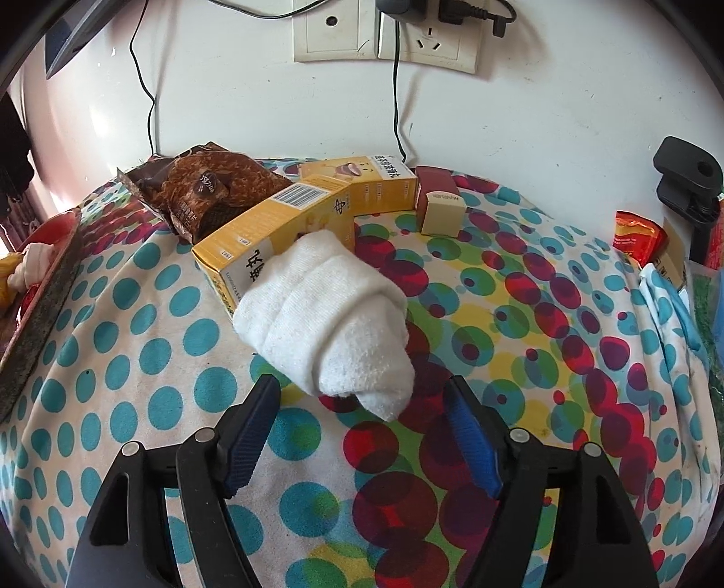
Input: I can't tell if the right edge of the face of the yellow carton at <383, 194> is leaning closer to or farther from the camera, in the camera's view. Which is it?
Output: farther
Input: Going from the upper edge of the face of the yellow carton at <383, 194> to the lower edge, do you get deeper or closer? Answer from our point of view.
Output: deeper
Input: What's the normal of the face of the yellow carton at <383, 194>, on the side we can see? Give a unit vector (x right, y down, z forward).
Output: [0.24, 0.72, -0.65]
